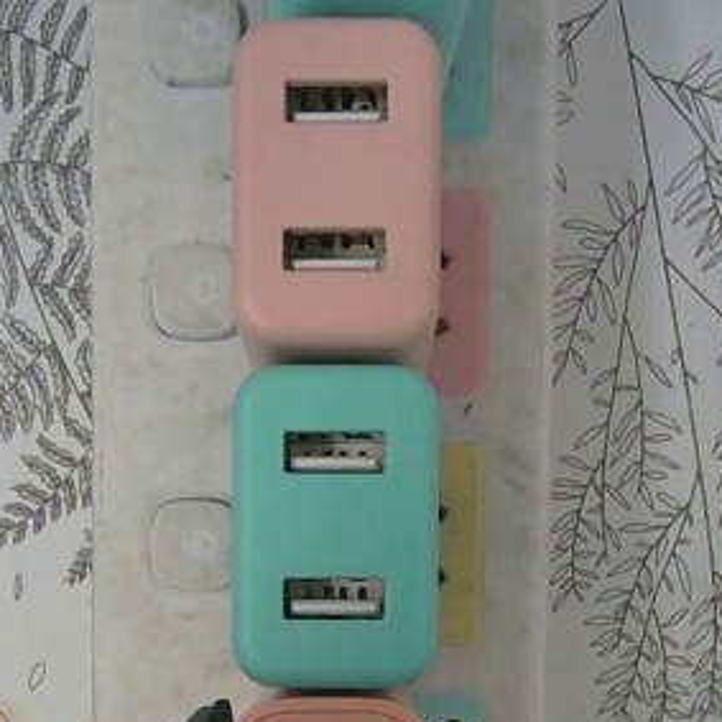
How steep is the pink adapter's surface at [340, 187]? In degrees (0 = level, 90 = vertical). 2 degrees
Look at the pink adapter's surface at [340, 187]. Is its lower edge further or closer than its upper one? Closer
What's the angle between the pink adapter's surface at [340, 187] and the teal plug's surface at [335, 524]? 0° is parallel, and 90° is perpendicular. 2 degrees
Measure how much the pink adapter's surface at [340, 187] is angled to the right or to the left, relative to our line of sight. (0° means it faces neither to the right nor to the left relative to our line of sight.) 0 degrees
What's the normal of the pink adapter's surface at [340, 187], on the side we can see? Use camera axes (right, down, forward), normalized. x=0.02, y=-0.19, z=-0.98
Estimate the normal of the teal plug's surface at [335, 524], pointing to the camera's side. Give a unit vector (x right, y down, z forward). x=0.03, y=-0.22, z=-0.98
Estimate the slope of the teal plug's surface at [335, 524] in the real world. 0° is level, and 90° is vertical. 3 degrees
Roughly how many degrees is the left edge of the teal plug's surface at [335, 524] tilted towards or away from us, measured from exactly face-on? 0 degrees
